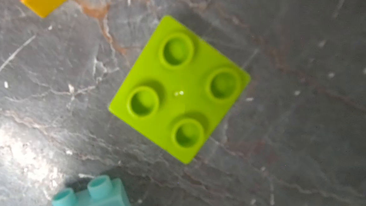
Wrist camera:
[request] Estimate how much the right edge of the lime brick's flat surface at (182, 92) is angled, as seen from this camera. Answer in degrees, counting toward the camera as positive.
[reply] -16
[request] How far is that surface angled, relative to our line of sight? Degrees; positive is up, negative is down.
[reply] -5
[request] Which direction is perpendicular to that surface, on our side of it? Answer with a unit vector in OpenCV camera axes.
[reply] (0.28, 0.12, -0.95)
